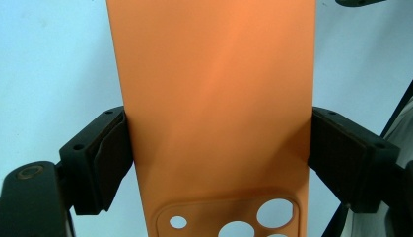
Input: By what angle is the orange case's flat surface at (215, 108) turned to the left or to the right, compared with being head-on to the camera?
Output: 4° right
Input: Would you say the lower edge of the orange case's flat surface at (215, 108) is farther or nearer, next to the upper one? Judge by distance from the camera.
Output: farther
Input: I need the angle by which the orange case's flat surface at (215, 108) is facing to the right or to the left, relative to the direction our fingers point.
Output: 1° right
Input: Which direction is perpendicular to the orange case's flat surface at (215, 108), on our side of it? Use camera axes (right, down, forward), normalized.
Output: (0.03, 0.23, -0.97)
